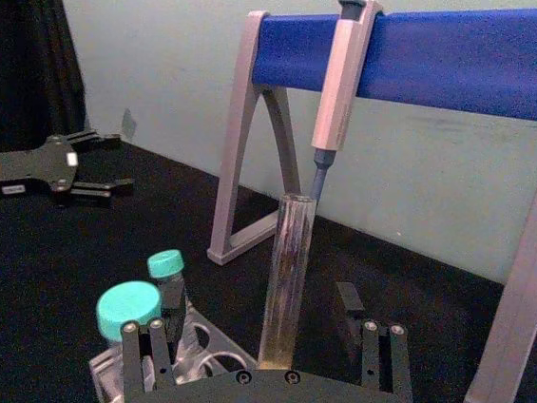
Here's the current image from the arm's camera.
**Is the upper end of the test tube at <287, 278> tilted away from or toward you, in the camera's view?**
Toward.

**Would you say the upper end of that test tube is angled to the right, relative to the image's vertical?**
Yes.

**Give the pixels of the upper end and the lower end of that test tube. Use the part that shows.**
<299, 195> and <273, 371>

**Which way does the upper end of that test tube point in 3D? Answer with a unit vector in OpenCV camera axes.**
(0.13, -0.96, -0.26)

